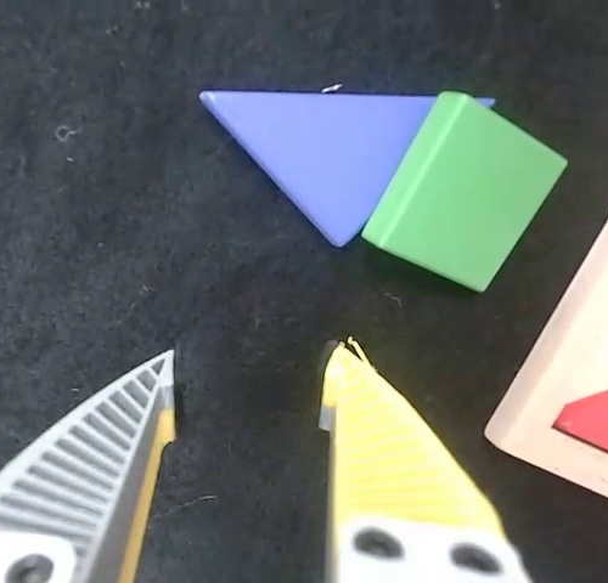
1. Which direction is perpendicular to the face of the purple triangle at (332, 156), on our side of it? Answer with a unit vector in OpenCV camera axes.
(0.12, 0.23, -0.97)
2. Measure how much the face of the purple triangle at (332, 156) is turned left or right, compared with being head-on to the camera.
right by 9 degrees
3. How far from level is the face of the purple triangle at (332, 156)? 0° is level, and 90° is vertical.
3 degrees
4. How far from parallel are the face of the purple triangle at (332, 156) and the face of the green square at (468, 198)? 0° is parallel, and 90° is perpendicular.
9 degrees
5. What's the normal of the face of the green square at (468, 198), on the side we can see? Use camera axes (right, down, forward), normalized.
(0.25, 0.31, -0.92)
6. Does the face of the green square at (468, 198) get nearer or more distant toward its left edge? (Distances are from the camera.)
nearer
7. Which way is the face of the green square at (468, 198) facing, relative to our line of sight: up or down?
down
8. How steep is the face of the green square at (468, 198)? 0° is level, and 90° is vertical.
7 degrees
